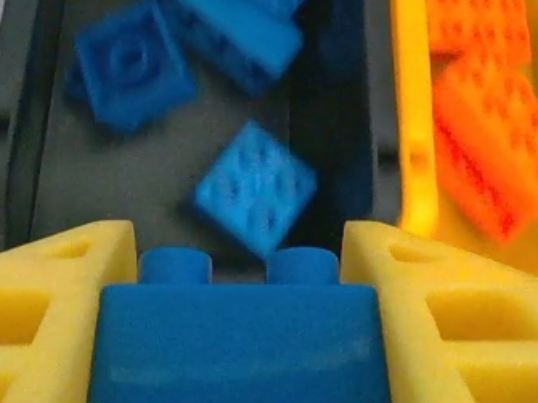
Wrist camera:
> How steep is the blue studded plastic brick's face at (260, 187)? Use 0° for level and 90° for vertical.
3 degrees
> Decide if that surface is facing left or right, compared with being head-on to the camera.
right
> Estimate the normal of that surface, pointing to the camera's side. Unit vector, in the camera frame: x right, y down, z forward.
(0.22, -0.10, -0.97)
